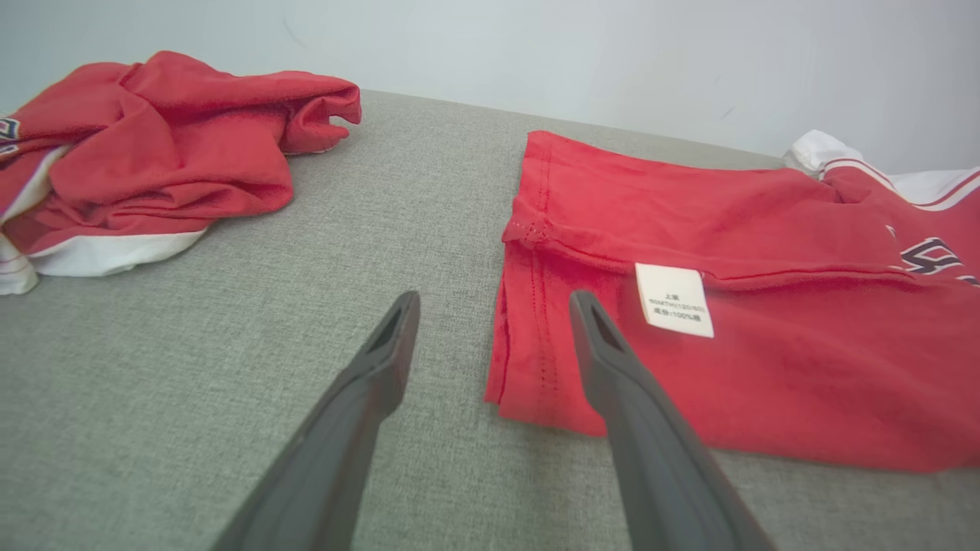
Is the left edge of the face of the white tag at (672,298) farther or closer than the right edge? closer
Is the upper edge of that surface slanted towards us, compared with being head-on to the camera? no
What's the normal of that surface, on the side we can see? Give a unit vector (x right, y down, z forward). (0.12, -0.69, -0.71)
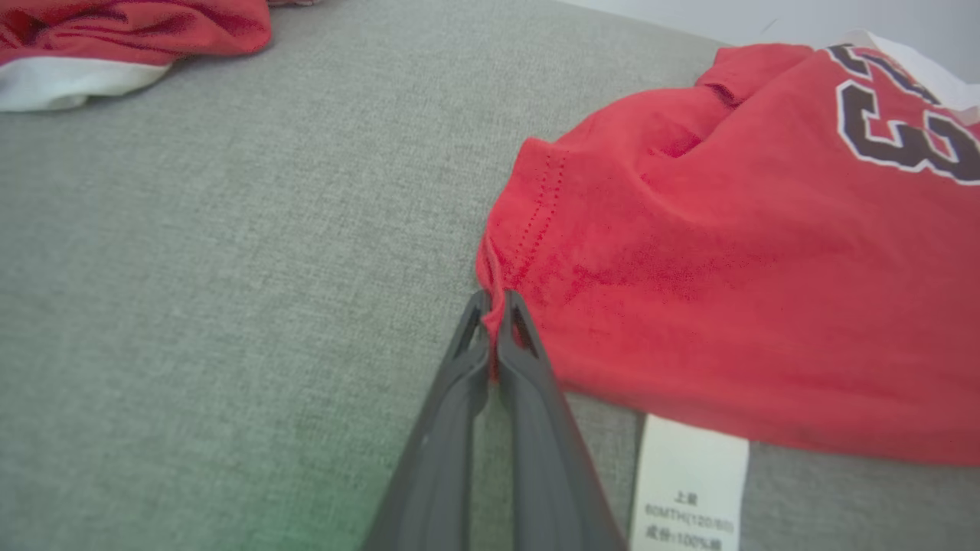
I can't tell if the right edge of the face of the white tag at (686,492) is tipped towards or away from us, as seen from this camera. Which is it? away
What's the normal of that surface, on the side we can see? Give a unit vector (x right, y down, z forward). (0.09, -0.49, -0.87)
